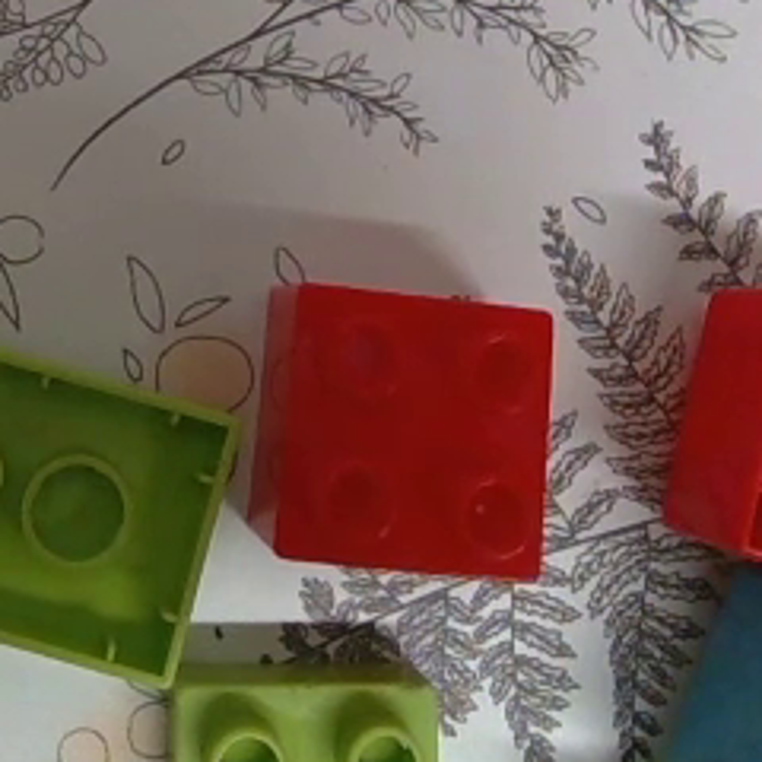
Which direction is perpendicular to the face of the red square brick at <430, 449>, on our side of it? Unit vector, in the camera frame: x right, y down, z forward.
(0.32, 0.04, -0.95)

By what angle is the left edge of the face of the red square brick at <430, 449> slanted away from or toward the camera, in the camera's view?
21 deg toward

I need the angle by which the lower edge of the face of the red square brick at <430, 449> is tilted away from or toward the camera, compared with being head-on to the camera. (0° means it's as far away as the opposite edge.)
5 deg away

